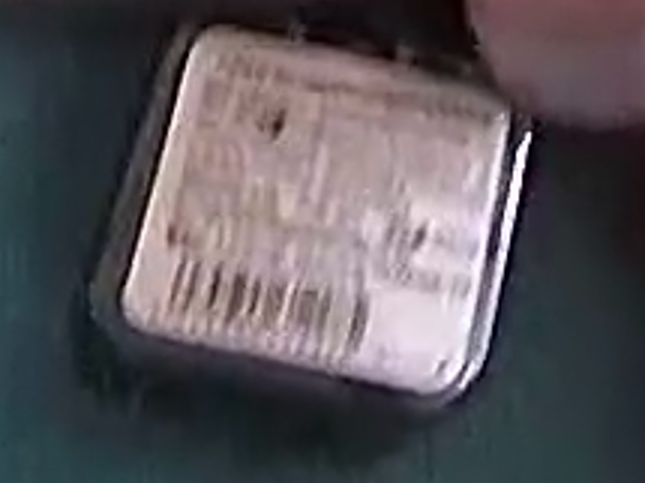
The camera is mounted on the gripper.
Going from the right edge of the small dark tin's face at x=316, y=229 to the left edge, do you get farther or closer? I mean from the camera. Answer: Closer.
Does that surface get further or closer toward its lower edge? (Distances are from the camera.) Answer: Closer.
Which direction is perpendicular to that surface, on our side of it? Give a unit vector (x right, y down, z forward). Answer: x=0.21, y=-0.25, z=-0.94
